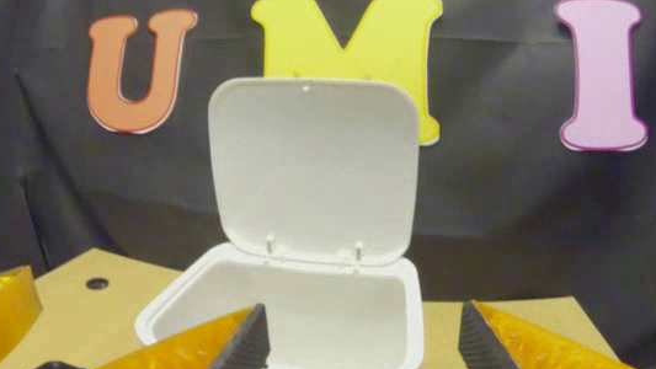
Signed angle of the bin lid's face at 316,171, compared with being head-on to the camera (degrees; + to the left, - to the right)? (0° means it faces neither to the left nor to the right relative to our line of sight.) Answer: 12
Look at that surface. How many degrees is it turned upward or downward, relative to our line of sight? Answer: downward by 19°
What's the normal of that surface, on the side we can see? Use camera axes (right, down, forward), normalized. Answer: [-0.17, 0.36, -0.92]
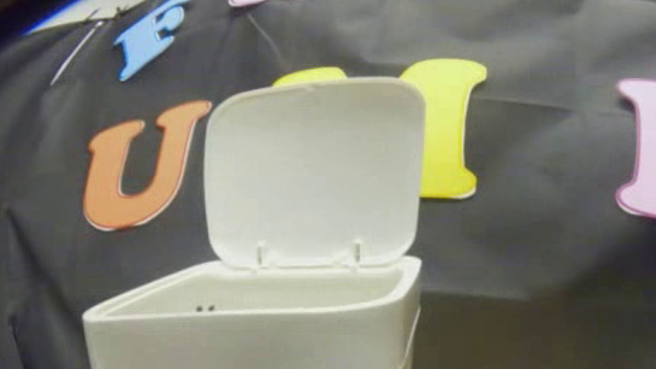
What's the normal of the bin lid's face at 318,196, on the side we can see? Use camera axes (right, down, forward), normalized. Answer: [-0.26, -0.01, -0.97]
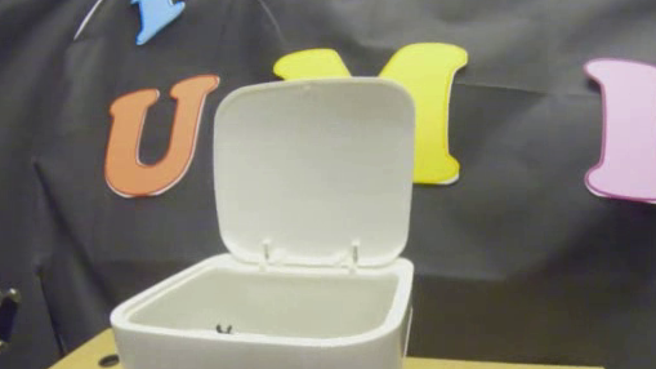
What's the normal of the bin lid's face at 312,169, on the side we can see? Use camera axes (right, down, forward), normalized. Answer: [-0.24, 0.10, -0.97]
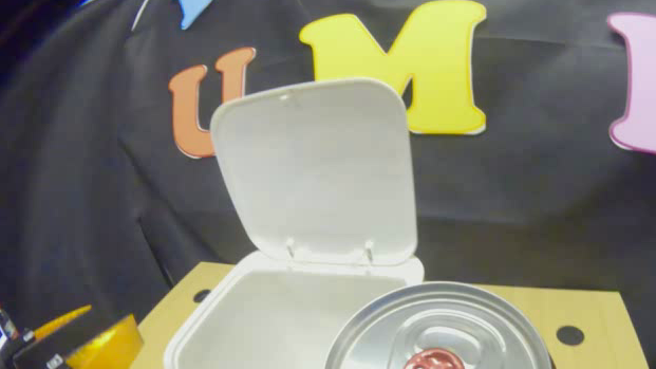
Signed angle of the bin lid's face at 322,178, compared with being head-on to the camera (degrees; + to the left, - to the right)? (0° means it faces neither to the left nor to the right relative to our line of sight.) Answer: 26
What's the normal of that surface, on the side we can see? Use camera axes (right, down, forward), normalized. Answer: [-0.39, 0.42, -0.82]
